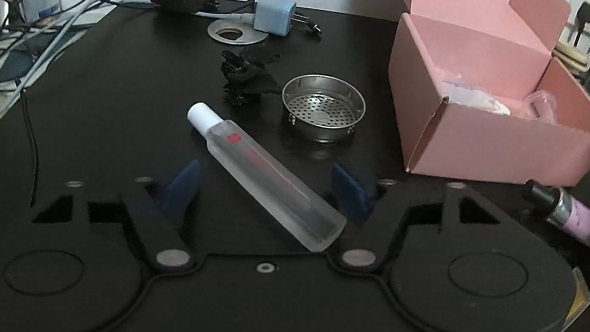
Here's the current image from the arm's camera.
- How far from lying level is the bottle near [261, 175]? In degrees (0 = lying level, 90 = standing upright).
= 1 deg
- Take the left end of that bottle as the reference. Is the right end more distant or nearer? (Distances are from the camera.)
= nearer
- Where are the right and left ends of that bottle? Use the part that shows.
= [334, 240] and [191, 106]
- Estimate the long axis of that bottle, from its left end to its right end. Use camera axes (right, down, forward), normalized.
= [0.71, 0.60, -0.37]
